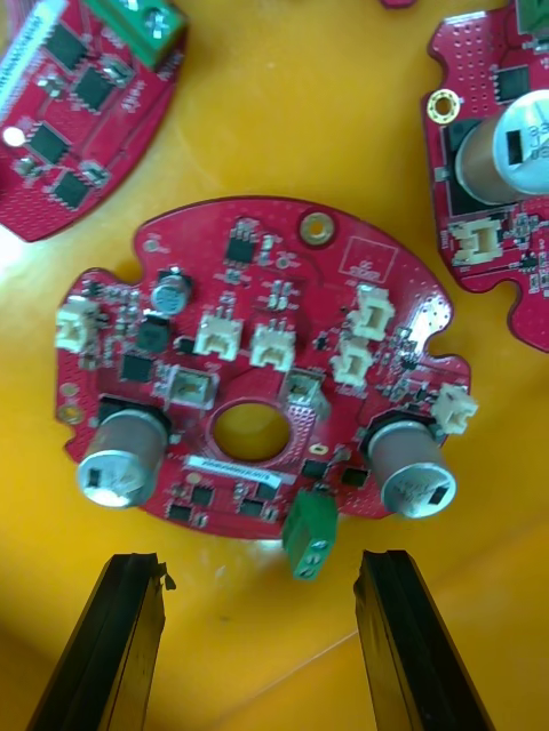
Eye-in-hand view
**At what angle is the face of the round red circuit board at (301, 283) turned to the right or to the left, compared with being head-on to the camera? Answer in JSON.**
{"direction": "right", "degrees": 5}

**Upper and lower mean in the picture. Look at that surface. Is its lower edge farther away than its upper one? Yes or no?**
yes

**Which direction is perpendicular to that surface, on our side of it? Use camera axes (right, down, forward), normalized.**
[0.02, 0.50, -0.86]

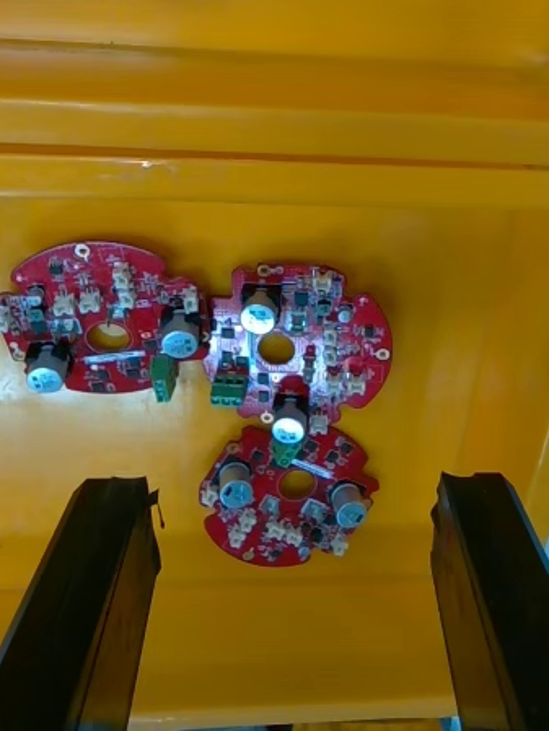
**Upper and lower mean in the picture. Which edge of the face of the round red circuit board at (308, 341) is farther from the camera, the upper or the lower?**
lower

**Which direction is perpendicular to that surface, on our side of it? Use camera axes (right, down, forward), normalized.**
[-0.11, 0.62, -0.78]

